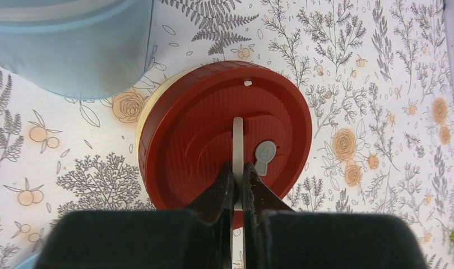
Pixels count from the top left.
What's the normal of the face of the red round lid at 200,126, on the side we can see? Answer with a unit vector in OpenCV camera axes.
(0.41, 0.37, -0.83)
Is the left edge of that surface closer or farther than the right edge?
Closer.
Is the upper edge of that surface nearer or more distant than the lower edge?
Nearer.
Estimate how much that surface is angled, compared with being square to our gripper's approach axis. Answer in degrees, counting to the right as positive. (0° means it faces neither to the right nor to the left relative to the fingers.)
30
